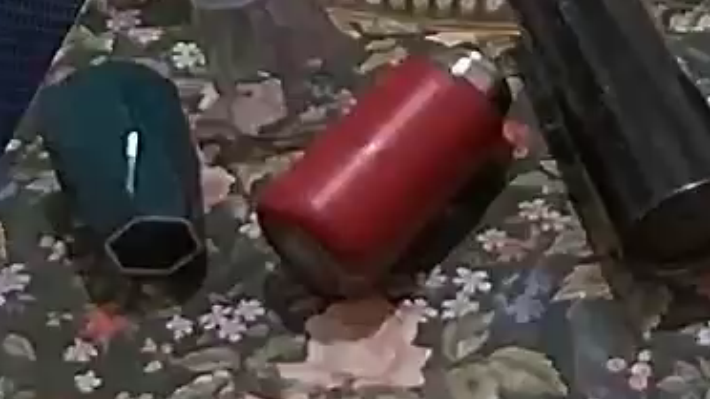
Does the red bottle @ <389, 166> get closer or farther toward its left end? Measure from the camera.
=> closer
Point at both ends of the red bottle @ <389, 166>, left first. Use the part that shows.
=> <286, 265> and <491, 63>
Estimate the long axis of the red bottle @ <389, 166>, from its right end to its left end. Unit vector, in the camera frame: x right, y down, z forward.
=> (-0.64, 0.66, -0.39)
